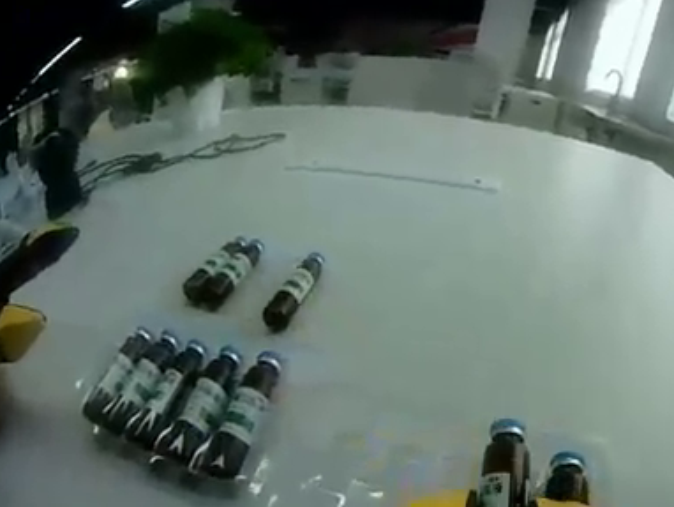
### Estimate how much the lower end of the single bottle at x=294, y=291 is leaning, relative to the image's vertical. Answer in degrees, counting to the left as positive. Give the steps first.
Ends: lower x=268, y=328; upper x=320, y=255
Result: 36

